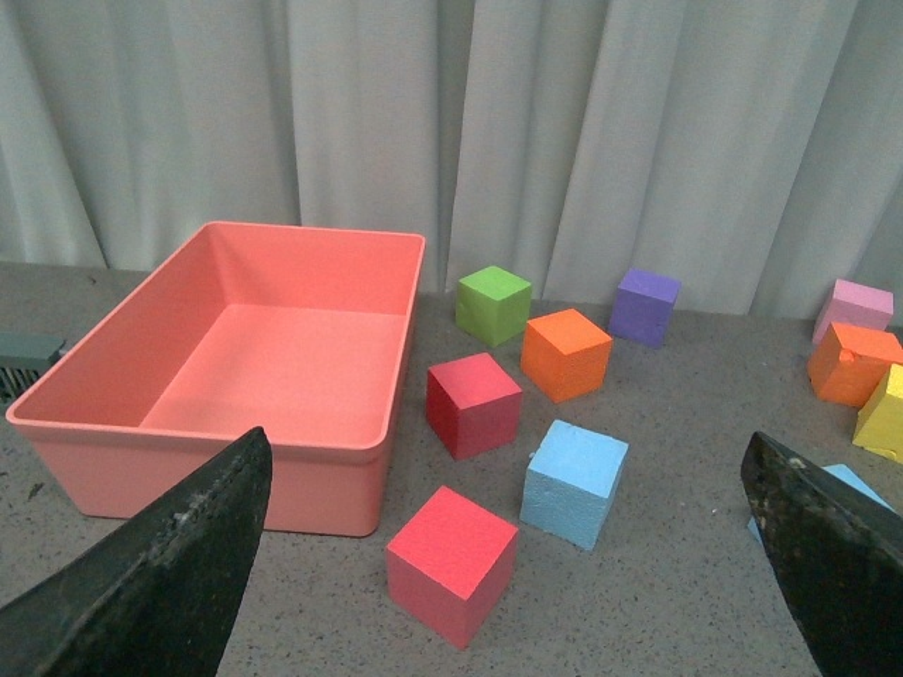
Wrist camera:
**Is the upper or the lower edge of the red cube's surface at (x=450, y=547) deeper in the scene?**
The upper edge

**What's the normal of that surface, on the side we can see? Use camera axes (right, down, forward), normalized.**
(0.05, -0.82, -0.57)

